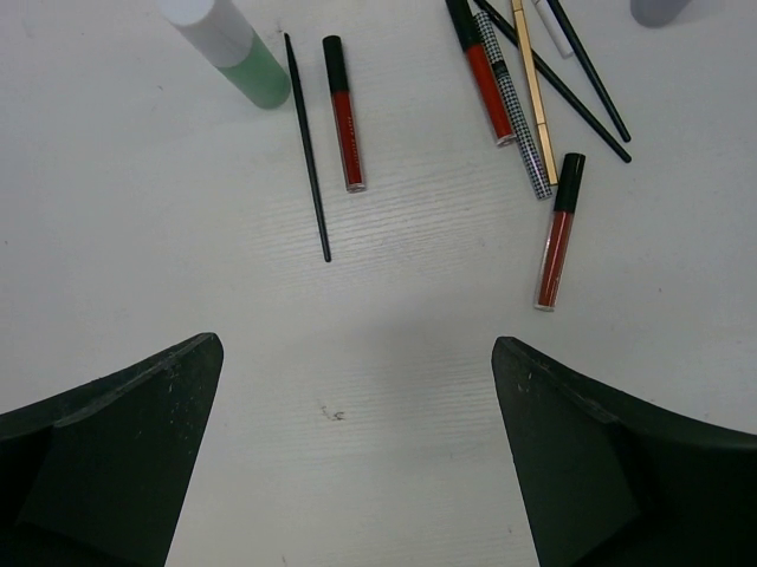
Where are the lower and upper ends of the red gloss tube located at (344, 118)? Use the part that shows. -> (356, 192) and (330, 36)
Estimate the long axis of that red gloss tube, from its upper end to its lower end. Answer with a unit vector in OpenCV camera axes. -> [0.17, 0.99, 0.02]
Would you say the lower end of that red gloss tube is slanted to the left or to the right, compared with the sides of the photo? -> To the right.
